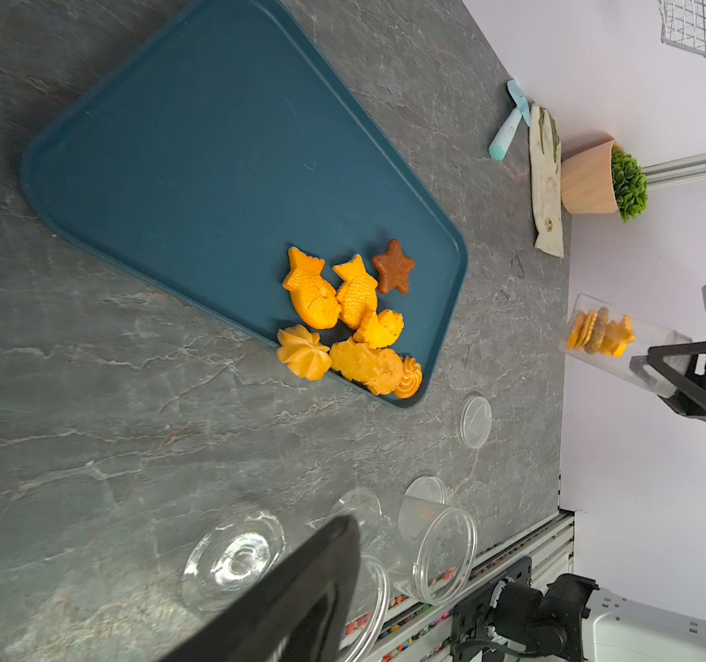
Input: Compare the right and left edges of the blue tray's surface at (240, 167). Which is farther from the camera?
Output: The right edge.
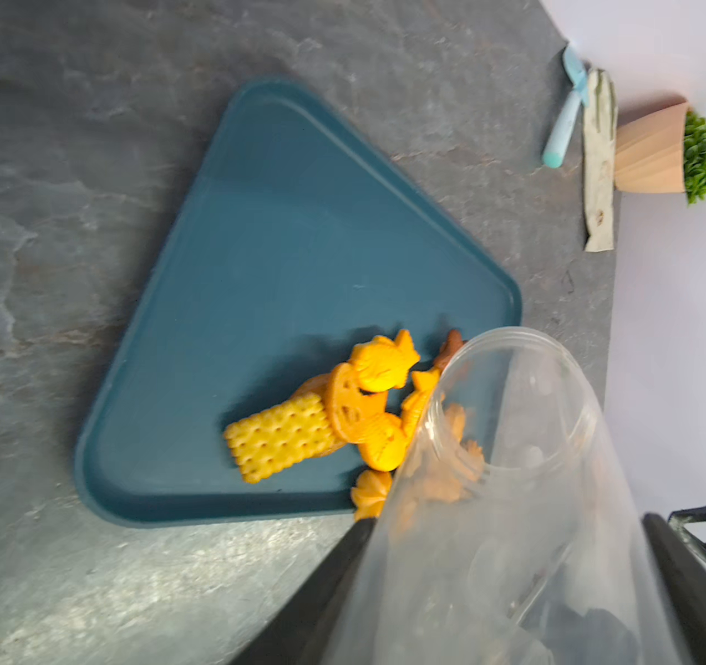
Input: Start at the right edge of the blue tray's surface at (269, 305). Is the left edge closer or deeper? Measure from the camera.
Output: Closer.
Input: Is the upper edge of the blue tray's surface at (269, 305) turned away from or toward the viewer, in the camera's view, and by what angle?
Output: Toward the viewer by 3 degrees.
